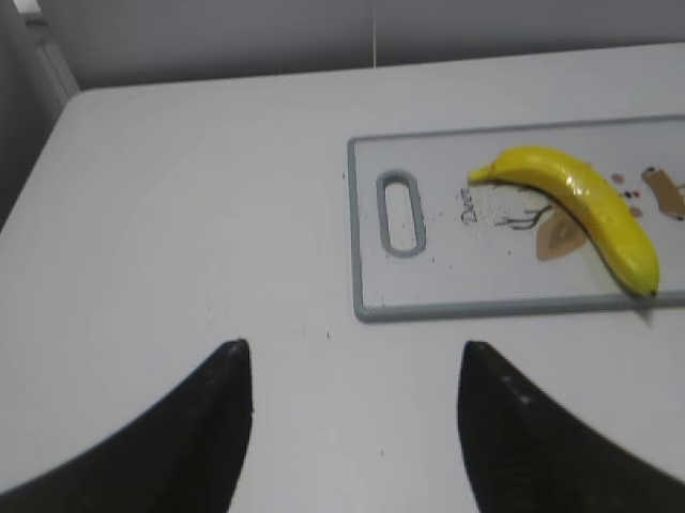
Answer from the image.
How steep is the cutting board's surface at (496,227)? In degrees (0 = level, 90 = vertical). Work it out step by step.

Normal (right, down, forward): x=-0.08, y=-0.62, z=-0.78
Up: x=-0.08, y=-0.62, z=-0.78
Result: 0 deg

